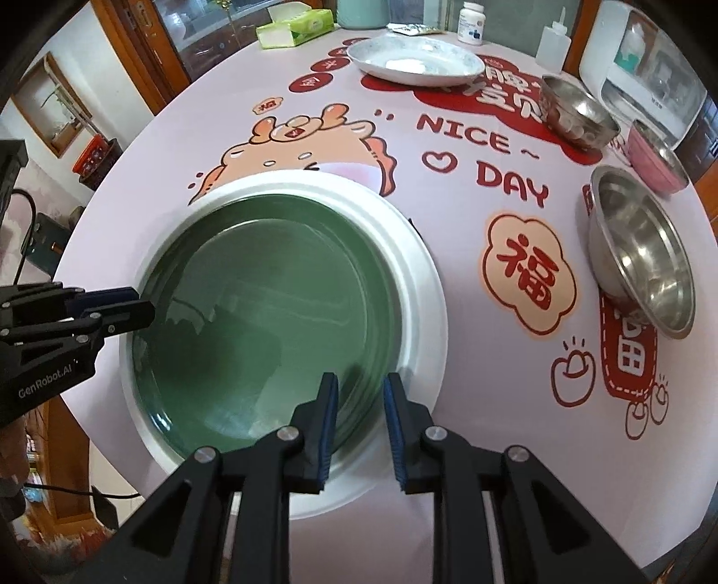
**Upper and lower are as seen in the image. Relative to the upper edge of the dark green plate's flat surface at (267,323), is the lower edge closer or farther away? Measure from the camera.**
Closer.

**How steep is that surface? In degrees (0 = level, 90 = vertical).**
2°.

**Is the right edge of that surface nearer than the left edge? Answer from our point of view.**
Yep.

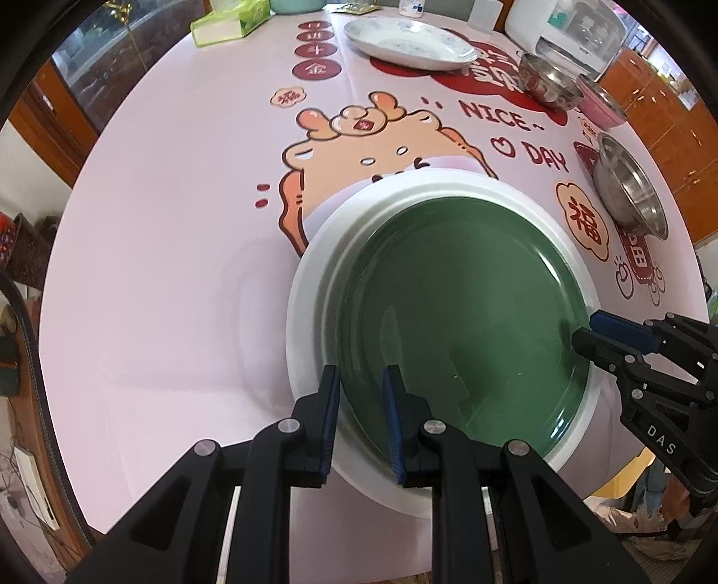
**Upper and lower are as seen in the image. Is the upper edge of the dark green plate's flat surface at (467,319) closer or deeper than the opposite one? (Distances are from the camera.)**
Deeper.

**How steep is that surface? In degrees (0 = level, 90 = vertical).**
2°.

